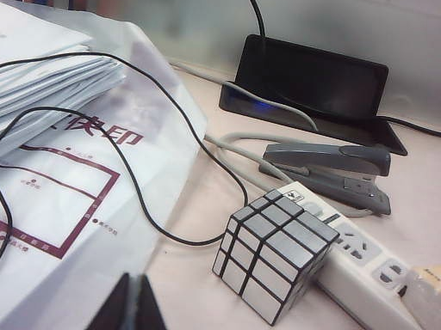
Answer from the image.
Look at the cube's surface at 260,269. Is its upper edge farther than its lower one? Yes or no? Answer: No
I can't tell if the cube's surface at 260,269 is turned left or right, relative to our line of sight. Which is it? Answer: Left
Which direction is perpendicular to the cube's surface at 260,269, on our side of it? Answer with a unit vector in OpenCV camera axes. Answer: [-0.62, 0.29, -0.73]
